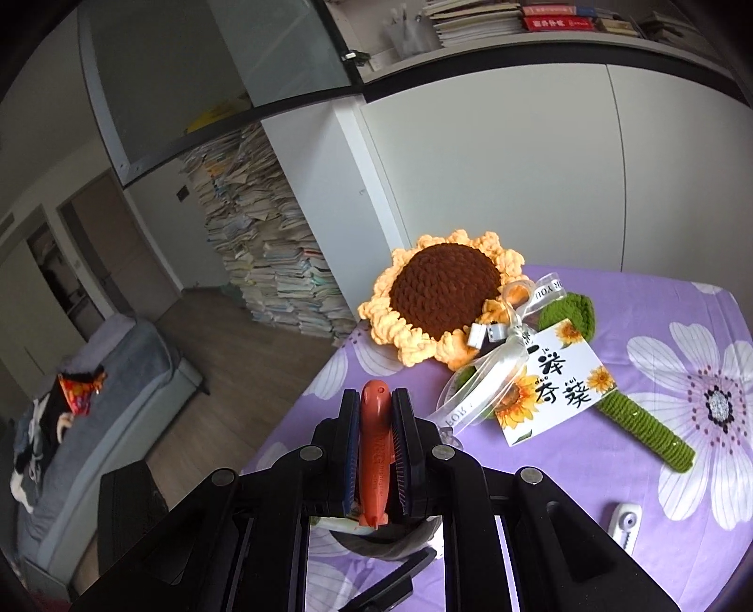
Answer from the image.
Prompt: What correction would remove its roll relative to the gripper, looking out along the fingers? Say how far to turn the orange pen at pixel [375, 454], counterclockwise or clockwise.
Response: turn it CCW by 2°

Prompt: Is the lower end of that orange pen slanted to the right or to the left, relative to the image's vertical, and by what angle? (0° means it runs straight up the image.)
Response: left by 2°

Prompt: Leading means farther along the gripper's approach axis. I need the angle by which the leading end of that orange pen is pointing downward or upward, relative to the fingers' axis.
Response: up by 69°

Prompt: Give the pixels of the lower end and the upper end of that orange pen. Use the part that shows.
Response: [372, 527] and [377, 380]

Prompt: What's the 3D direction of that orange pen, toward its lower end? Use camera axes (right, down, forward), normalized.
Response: [-0.03, 0.99, -0.16]

